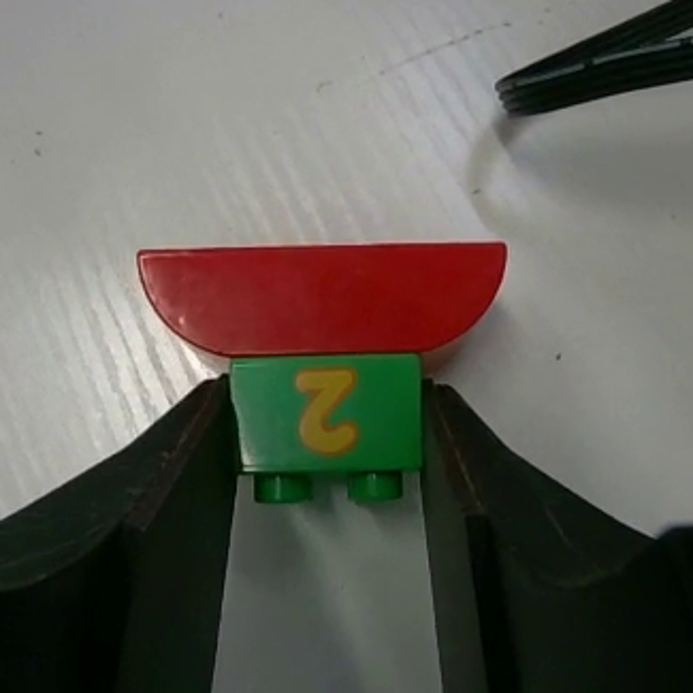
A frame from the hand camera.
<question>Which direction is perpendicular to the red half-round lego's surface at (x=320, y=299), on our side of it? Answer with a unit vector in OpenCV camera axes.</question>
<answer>(0.00, -0.06, -1.00)</answer>
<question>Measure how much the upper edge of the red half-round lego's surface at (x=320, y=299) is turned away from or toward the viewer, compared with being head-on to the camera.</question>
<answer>7 degrees away from the viewer</answer>
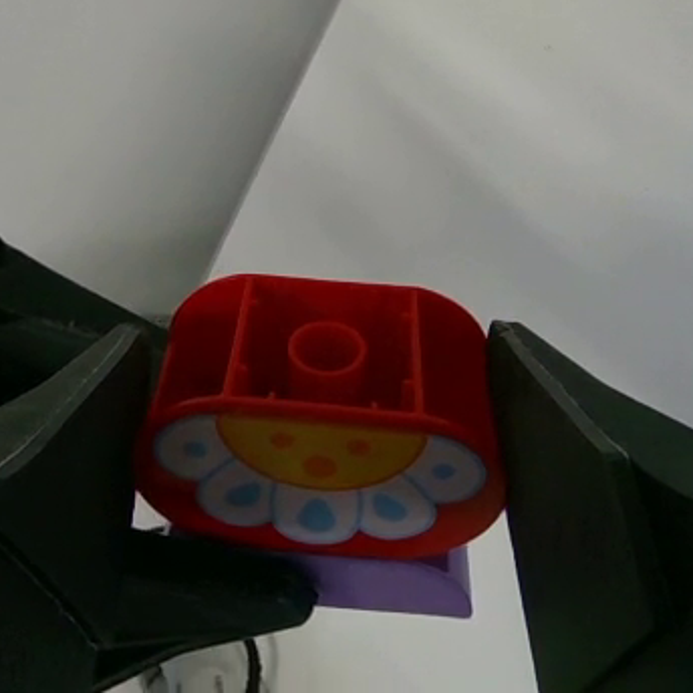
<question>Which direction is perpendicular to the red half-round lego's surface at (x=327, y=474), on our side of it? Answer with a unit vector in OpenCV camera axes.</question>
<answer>(-0.05, 0.64, -0.77)</answer>
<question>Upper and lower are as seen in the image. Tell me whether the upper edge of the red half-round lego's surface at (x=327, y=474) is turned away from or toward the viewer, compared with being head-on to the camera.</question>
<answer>Toward the viewer</answer>
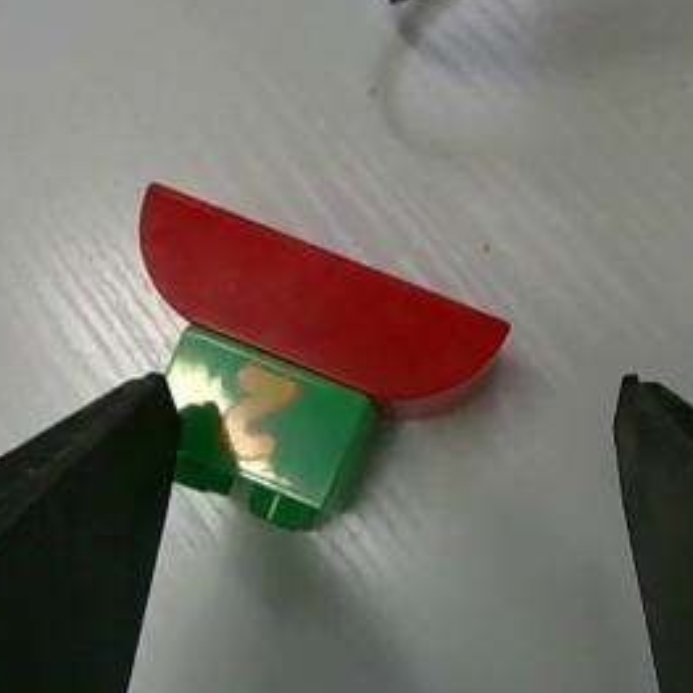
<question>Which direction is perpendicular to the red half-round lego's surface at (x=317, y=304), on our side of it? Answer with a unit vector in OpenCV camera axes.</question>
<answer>(-0.08, -0.16, -0.98)</answer>
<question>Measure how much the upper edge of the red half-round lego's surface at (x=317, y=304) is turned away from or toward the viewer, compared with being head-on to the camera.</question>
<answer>12 degrees away from the viewer</answer>
